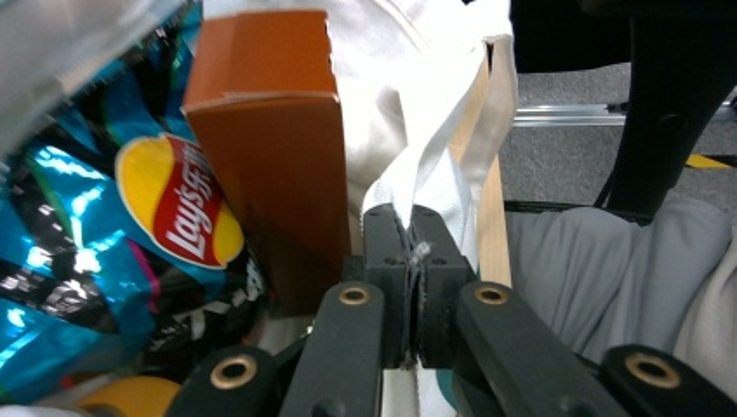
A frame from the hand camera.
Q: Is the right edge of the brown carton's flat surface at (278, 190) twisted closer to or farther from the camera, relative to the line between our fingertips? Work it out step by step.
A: Normal (right, down, forward): [0.14, 0.73, -0.67]
Line between the fingertips: [1.00, 0.00, 0.00]
Result: farther
